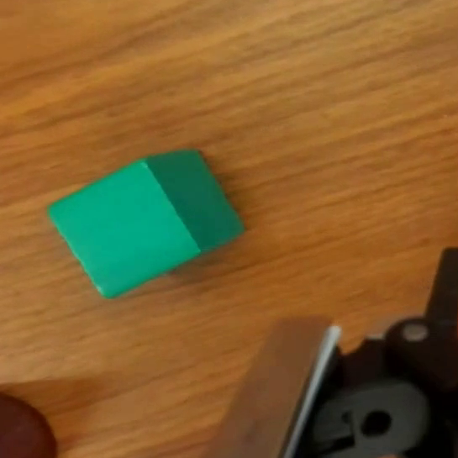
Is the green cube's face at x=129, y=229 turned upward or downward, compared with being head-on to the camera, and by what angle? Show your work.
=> Normal (right, down, forward): (-0.41, 0.22, -0.89)
Result: 15 degrees downward
